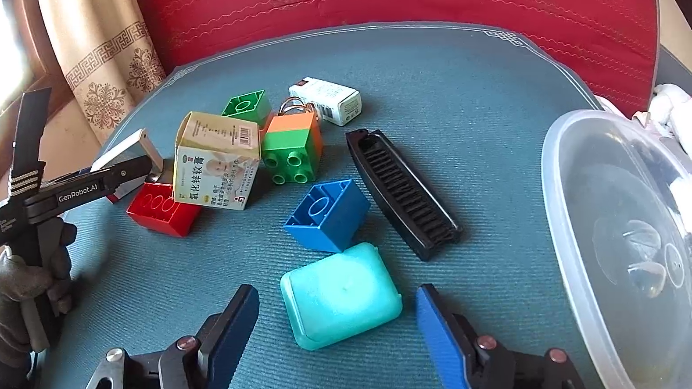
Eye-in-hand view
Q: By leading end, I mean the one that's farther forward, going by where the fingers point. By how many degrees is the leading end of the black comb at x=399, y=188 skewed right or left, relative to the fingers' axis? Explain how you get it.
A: Ends: upper x=356, y=126; lower x=439, y=252
Axis, lower to upper (right, down, forward): [-0.33, -0.68, 0.65]
Fingers: [-0.04, -0.17, 0.98]
Result: 22 deg left
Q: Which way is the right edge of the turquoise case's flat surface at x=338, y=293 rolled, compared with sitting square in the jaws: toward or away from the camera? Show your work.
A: Normal (right, down, forward): [-0.14, -0.61, -0.78]
Line between the fingertips: [1.00, 0.00, 0.04]
Result: toward
